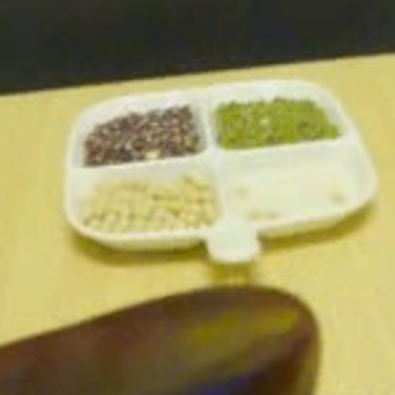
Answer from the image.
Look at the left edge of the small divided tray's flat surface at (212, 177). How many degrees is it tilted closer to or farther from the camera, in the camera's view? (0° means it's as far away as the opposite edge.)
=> Farther from the camera by 7°.
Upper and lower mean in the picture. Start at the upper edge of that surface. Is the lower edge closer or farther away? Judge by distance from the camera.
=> Closer.
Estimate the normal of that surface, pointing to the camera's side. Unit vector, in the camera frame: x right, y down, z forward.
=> (-0.08, -0.82, -0.56)
